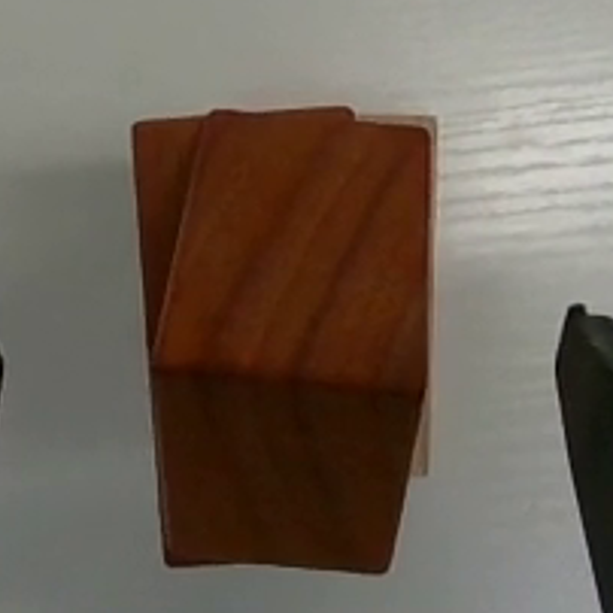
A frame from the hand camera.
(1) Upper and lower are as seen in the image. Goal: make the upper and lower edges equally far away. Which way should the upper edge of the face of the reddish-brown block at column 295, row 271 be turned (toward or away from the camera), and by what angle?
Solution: turn it 2° away from the camera
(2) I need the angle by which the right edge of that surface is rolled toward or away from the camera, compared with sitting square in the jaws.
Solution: 2° toward
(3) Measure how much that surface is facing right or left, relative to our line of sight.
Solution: 4° left
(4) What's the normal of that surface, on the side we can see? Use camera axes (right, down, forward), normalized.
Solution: (-0.05, 0.06, -1.00)
